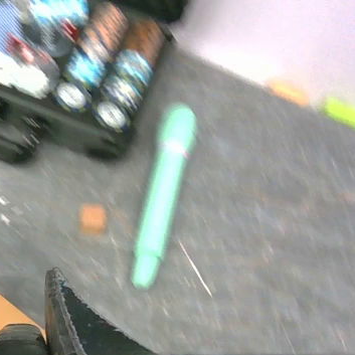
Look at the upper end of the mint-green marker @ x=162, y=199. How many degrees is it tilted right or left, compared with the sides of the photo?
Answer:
13° right
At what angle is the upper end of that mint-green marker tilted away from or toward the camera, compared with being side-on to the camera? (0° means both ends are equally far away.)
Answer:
31° away
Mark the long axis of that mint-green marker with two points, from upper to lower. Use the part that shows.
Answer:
x=184, y=104 and x=140, y=288
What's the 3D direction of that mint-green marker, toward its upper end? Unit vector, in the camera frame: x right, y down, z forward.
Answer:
x=0.17, y=-0.83, z=0.54
